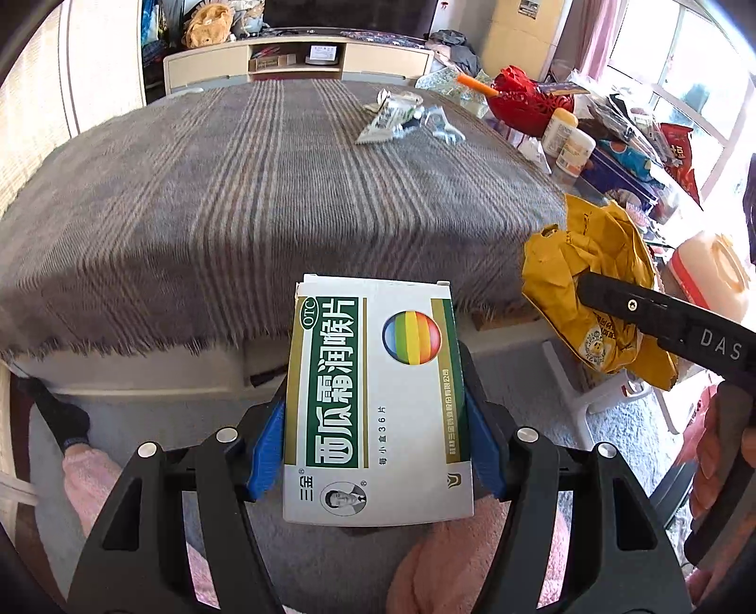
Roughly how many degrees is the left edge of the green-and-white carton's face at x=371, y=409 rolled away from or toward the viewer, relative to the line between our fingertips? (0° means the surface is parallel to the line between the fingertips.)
2° toward the viewer
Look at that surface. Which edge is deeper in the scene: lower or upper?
The upper edge
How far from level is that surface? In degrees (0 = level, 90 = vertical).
8°
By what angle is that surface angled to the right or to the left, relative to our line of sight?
2° to the right
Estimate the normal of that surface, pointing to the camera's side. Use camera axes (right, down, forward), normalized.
x=0.06, y=-0.50, z=-0.86
